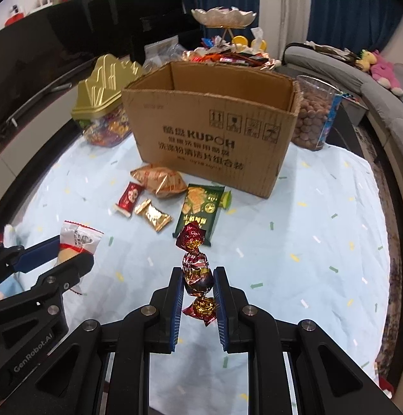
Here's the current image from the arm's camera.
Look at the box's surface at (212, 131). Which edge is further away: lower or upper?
lower
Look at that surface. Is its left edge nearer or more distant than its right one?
more distant
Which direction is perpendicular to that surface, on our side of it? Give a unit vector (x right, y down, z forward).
x=-0.41, y=0.78, z=-0.48
